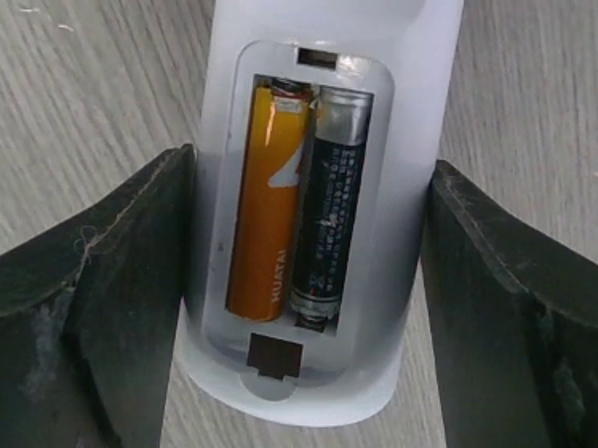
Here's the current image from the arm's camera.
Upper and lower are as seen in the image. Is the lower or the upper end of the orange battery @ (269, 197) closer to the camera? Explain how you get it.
Ends: upper (284, 80); lower (253, 320)
Axis, lower to upper (right, down, forward): x=0.13, y=-0.92, z=-0.36
Result: The upper end

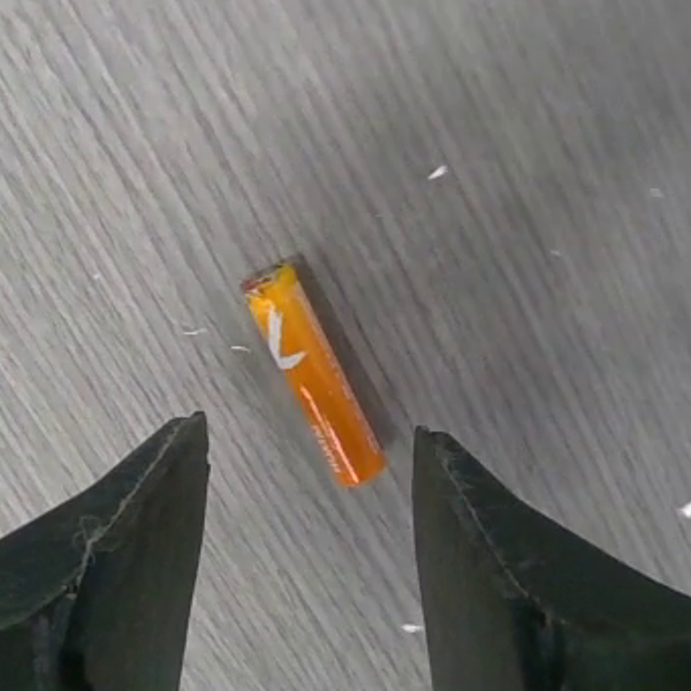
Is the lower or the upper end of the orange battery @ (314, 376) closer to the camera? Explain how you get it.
Ends: upper (260, 272); lower (367, 480)
Axis, lower to upper (right, down, forward): x=-0.42, y=-0.85, z=-0.33
Result: The upper end

